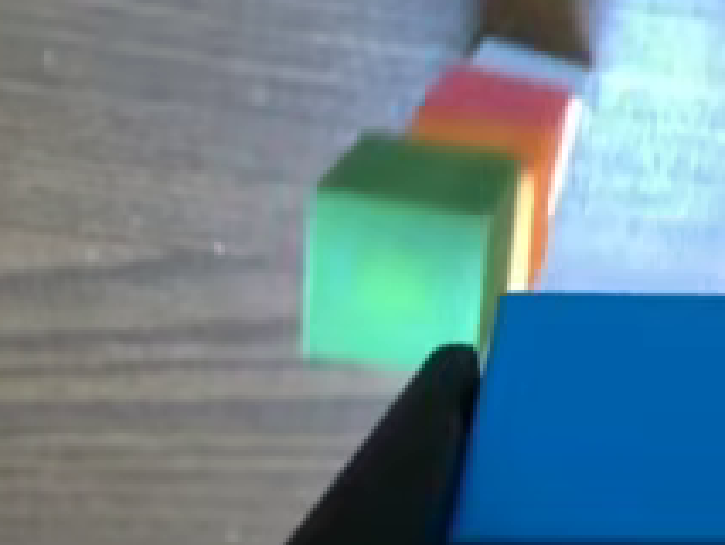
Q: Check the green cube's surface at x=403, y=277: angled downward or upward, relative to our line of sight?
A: down
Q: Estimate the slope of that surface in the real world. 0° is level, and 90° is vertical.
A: 5 degrees
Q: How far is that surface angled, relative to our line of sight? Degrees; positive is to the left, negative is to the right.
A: 21
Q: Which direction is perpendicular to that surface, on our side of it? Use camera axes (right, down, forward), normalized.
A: [-0.35, 0.40, -0.84]
